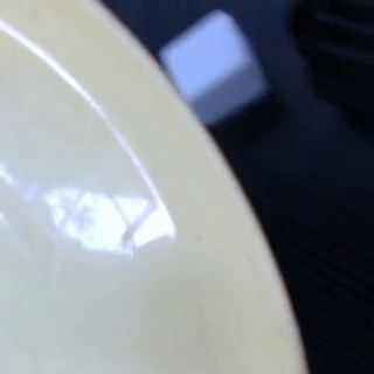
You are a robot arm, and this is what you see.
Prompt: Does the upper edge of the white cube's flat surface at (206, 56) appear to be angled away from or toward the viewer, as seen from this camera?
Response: Away.

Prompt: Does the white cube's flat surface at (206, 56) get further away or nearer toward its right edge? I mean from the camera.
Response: Nearer.

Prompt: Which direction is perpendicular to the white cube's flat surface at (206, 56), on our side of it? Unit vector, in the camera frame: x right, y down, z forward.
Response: [-0.45, -0.28, -0.85]

